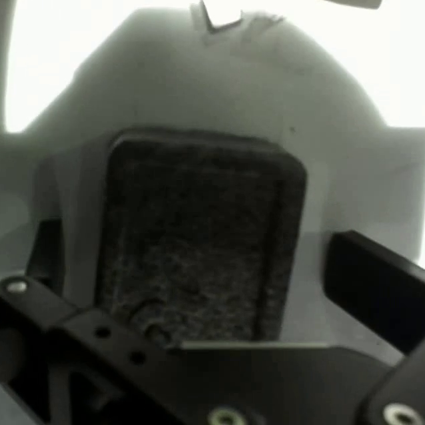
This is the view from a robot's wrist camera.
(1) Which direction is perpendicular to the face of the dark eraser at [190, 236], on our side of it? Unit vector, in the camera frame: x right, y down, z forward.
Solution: (0.11, 0.26, -0.96)
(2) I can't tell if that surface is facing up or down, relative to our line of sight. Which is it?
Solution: down
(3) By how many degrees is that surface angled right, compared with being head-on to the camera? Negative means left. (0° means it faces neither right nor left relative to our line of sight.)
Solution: 4
